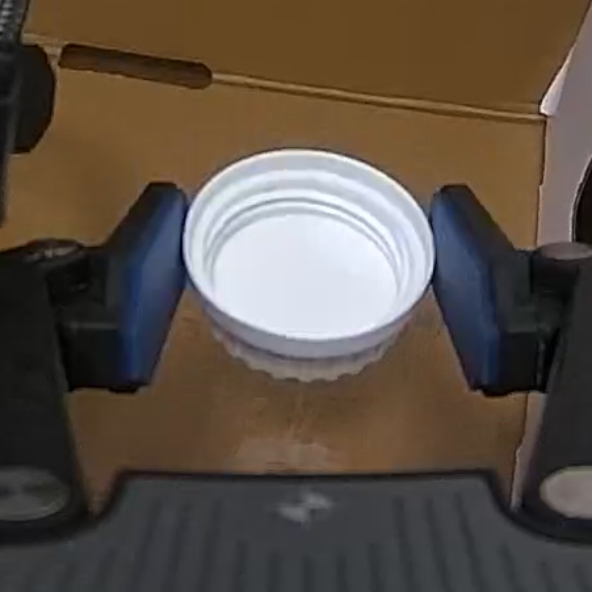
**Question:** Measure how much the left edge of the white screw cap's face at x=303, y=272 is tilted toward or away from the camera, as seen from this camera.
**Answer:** 6 degrees toward

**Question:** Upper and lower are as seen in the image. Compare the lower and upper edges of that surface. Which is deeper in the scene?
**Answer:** upper

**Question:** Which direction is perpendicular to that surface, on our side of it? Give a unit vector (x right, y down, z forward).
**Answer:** (0.08, -0.46, -0.88)

